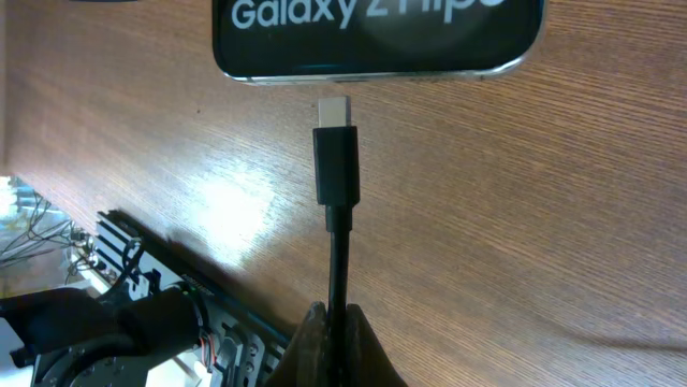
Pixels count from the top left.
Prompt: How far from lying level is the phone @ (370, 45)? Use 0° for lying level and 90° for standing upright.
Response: 10 degrees

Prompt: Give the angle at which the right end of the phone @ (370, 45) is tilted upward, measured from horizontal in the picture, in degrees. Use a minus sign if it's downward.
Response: 1

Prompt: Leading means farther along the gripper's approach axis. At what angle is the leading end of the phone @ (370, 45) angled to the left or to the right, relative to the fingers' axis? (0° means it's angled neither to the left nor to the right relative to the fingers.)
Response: To the left by 70 degrees

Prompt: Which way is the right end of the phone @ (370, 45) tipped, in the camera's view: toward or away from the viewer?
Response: Toward the viewer

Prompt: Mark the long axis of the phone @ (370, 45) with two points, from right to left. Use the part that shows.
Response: (539, 43) and (213, 48)

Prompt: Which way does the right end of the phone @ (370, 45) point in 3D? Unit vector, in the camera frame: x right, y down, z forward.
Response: (0.94, 0.12, -0.32)

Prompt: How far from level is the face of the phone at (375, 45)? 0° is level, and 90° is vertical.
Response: 10 degrees

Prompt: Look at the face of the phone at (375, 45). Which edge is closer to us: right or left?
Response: The right edge

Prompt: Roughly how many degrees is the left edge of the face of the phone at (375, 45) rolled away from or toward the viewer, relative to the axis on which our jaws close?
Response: Away from the viewer by 20 degrees

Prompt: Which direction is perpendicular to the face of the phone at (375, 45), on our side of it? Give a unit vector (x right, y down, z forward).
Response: (-0.34, 0.15, -0.93)

